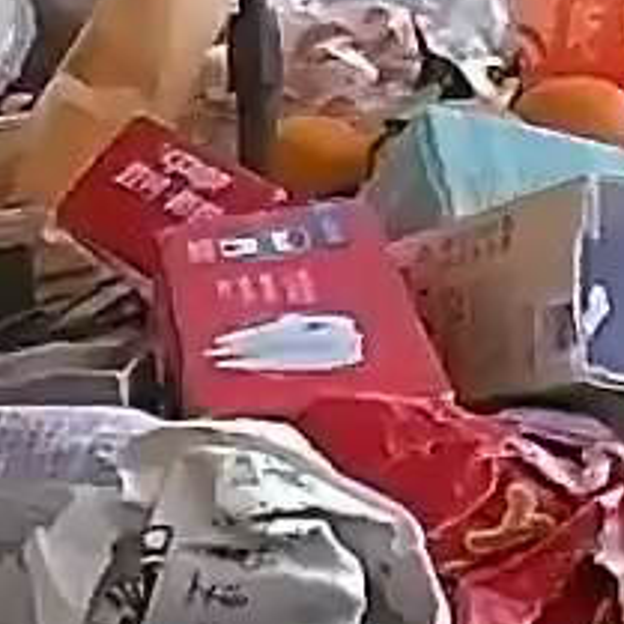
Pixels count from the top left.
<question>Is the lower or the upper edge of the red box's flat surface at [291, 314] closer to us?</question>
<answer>Lower.</answer>
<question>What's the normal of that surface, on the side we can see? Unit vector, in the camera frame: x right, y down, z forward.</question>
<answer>x=-0.03, y=-0.90, z=-0.43</answer>
